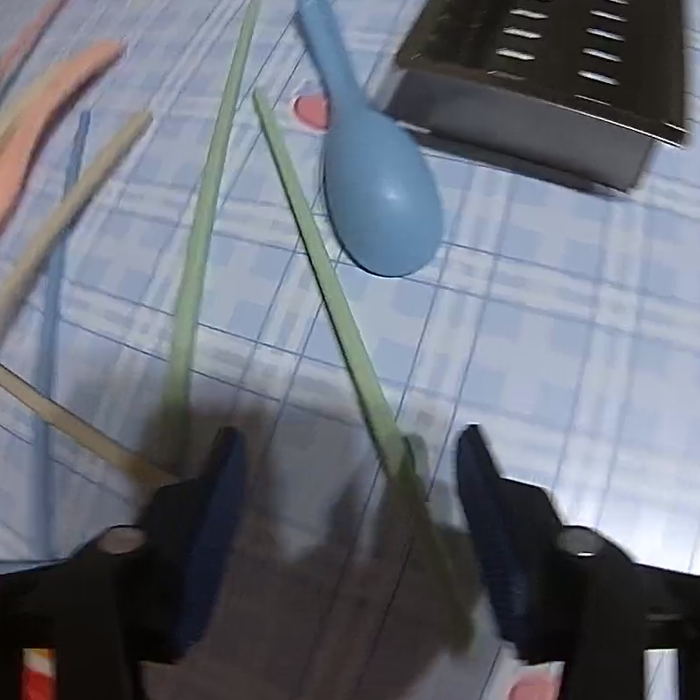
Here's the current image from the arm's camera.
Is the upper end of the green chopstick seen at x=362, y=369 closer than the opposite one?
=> no
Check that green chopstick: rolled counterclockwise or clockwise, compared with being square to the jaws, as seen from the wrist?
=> counterclockwise
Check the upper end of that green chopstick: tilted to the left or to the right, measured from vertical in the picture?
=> to the left
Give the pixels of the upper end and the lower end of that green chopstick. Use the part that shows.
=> x=255, y=89 and x=471, y=646
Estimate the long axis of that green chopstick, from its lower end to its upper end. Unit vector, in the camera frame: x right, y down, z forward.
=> x=-0.34, y=-0.89, z=0.30
